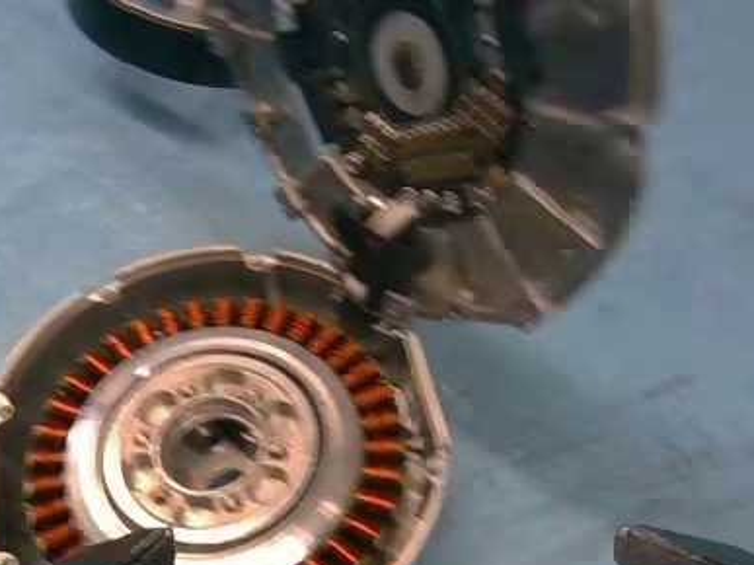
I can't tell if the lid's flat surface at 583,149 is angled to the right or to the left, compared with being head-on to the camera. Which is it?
left
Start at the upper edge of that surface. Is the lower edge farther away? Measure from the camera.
yes
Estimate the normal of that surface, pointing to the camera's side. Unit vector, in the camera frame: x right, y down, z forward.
[-0.78, 0.35, -0.52]
